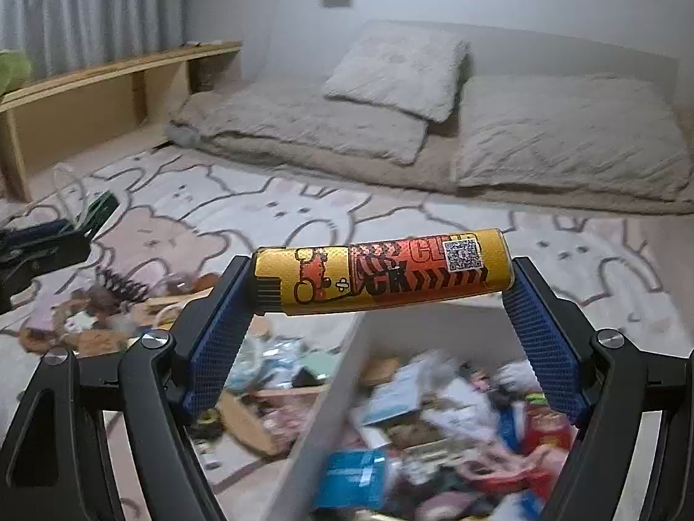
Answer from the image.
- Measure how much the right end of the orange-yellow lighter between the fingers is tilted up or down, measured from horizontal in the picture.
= 6 deg up
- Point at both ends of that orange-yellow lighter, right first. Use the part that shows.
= (511, 257) and (251, 283)
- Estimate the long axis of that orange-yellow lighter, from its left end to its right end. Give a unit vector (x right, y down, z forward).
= (0.99, -0.09, -0.08)
